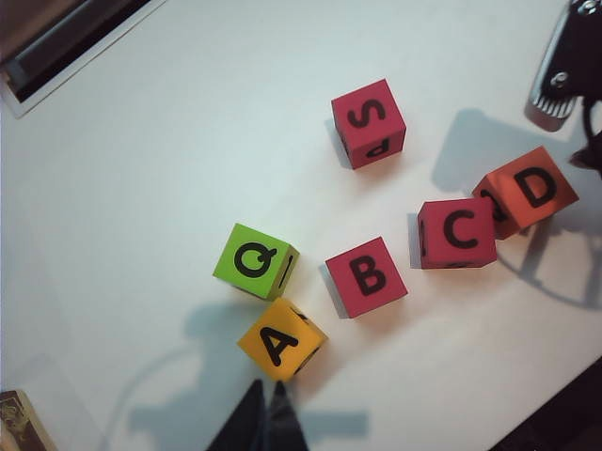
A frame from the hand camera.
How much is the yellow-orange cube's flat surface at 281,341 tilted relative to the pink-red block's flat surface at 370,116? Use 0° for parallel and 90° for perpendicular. 1 degree
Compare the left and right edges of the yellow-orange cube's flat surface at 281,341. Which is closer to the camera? right
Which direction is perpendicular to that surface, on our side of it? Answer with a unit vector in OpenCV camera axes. x=-0.15, y=-0.19, z=-0.97
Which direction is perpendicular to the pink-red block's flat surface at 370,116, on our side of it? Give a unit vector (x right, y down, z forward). x=-0.16, y=-0.18, z=-0.97
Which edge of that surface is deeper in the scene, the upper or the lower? upper
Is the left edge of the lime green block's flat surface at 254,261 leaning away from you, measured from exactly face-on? yes
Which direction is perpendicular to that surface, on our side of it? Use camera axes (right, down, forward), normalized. x=-0.16, y=-0.20, z=-0.97
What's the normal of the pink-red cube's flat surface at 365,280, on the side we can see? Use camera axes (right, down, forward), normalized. x=-0.17, y=-0.19, z=-0.97
